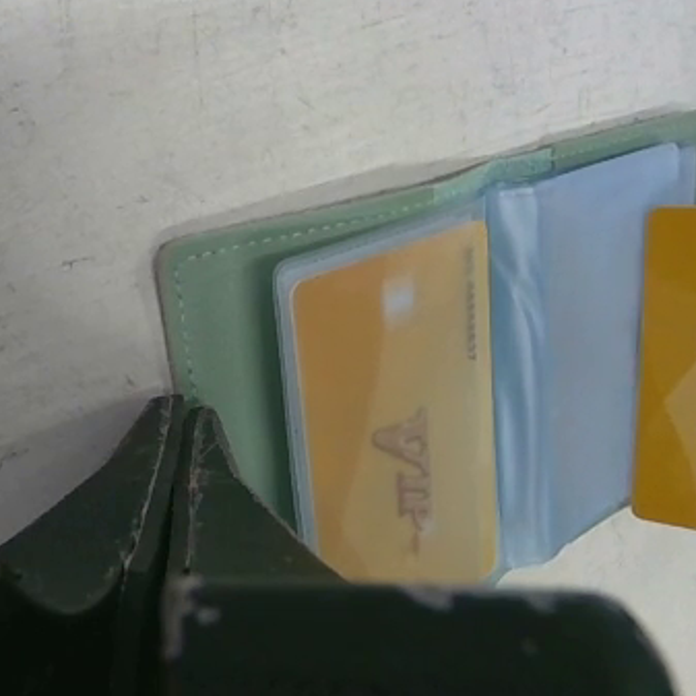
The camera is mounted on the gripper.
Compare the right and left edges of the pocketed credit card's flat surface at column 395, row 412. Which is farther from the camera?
Right.
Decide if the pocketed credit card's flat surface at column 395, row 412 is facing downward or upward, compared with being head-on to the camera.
Down.
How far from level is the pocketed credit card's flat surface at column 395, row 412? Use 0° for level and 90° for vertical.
3°.
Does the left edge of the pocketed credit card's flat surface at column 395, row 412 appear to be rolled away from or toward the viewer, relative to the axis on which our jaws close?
Toward.
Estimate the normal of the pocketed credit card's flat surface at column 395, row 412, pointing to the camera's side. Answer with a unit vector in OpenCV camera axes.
[0.62, 0.16, -0.77]
